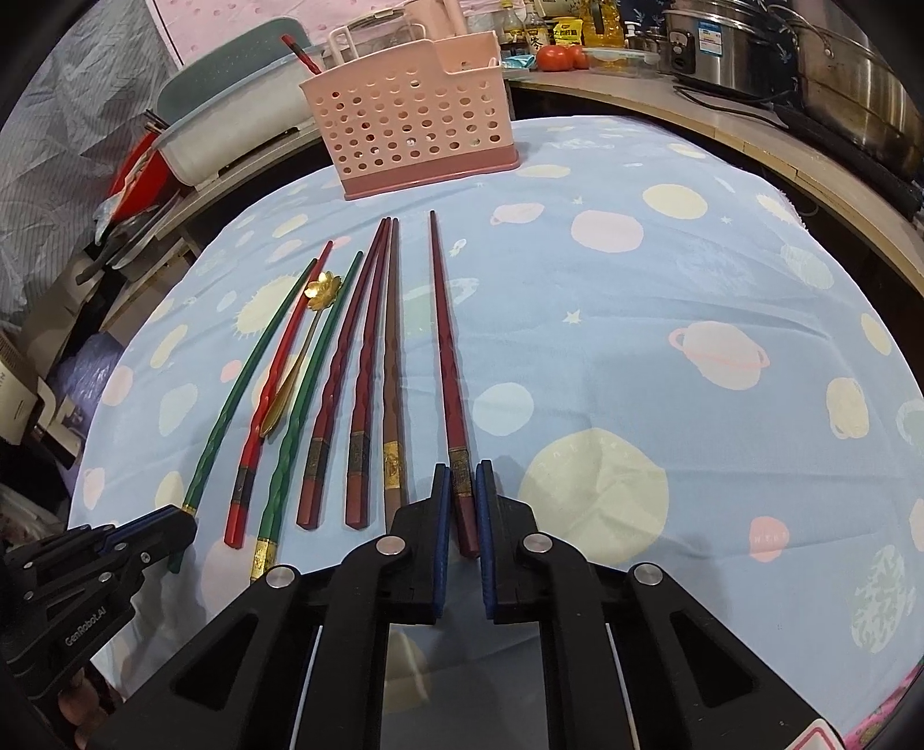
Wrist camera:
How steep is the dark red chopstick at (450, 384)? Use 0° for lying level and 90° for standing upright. 1°
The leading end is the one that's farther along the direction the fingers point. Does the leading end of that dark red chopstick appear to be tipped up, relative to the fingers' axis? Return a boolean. True
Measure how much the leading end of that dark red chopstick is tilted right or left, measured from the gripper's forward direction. 8° left
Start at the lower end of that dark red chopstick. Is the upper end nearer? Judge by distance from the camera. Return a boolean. False
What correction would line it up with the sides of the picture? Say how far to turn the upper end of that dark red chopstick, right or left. Turn it 6° right
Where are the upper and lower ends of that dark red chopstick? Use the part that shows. (432, 210) and (471, 558)
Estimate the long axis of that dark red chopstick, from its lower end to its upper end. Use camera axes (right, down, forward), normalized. [-0.11, -0.76, 0.64]
